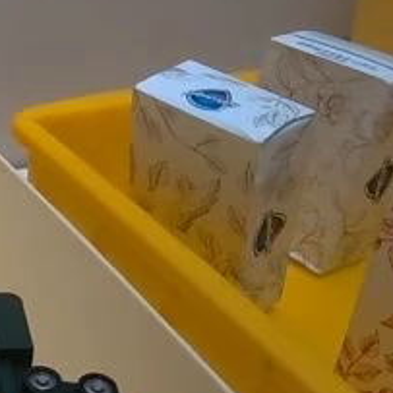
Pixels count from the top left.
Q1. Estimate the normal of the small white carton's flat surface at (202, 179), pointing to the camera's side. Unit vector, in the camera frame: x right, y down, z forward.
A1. x=-0.62, y=0.39, z=-0.68

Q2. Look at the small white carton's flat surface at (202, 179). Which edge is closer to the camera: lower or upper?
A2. Upper

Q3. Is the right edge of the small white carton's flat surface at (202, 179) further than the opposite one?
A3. No

